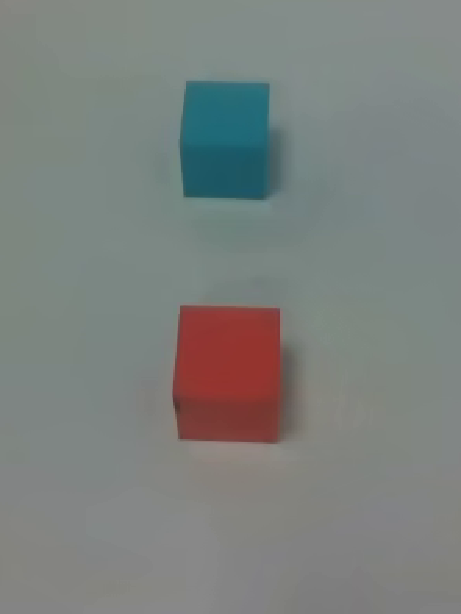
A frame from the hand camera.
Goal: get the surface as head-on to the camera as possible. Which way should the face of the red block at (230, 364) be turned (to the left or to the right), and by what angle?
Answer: turn it right by 1 degree
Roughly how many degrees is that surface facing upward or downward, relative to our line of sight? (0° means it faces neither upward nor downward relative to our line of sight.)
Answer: up by 27 degrees
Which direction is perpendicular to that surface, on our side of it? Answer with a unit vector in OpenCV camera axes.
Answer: (-0.01, -0.50, -0.86)
